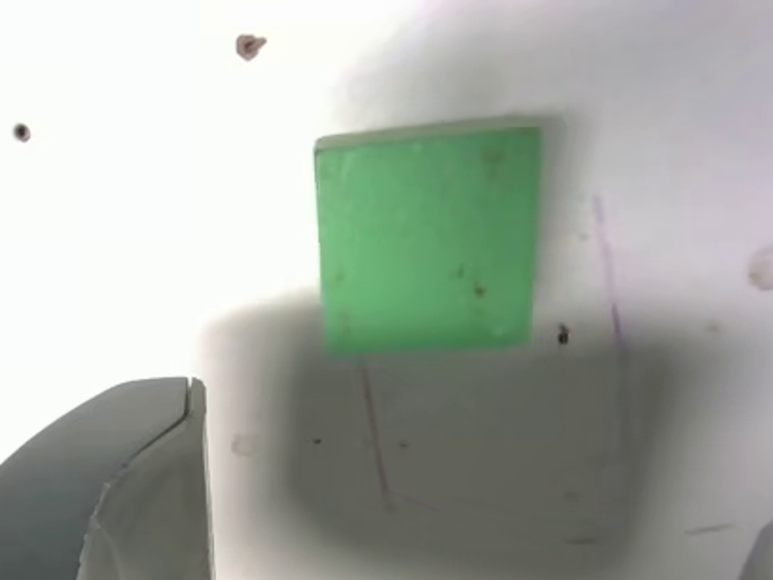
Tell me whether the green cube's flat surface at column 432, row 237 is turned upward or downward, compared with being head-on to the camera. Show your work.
Normal (right, down, forward): (0.06, 0.21, -0.98)
Result: Downward
